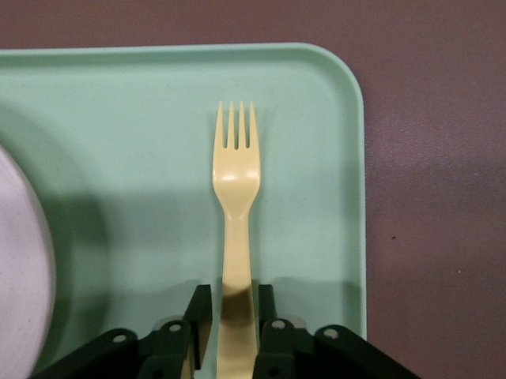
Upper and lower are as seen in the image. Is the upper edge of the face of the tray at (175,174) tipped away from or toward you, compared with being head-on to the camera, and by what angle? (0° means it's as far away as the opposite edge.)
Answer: 2 degrees away from me
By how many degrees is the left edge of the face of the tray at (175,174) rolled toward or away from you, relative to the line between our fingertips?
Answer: 1 degree away from me
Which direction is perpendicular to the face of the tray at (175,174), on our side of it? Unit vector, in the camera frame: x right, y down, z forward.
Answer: (-0.02, 0.01, -1.00)
